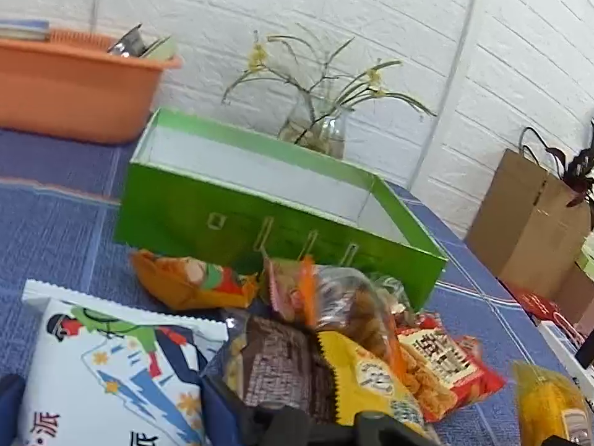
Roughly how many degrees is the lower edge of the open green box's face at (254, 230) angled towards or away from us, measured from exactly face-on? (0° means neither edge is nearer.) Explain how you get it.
Normal (right, down, forward): [0.16, 0.41, -0.90]
Result: away from us by 26 degrees
